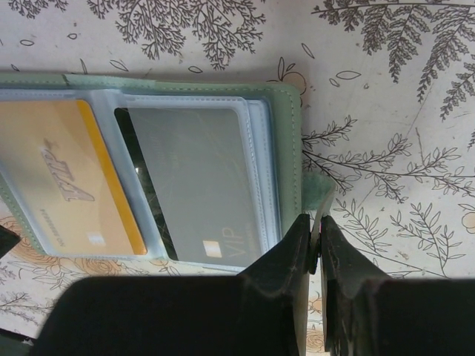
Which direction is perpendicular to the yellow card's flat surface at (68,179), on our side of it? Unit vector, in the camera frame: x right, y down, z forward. (-0.31, 0.46, -0.83)
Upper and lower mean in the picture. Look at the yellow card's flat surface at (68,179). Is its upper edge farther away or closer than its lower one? Closer.
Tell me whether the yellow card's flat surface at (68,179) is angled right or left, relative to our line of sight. Left.
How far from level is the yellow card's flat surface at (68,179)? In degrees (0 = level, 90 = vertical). 3 degrees.
